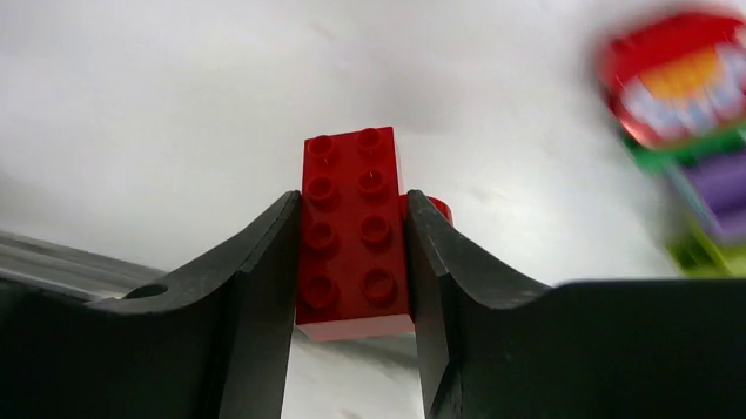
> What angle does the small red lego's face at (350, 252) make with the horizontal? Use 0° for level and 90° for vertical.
59°
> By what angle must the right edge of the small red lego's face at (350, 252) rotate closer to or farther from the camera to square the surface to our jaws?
turn it 7° farther from the camera
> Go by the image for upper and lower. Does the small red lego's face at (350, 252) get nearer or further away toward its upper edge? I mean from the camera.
further away
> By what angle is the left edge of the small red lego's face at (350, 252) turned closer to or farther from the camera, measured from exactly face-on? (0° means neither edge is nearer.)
11° farther
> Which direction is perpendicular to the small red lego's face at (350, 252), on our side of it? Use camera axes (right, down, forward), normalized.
(-0.13, -0.59, -0.80)
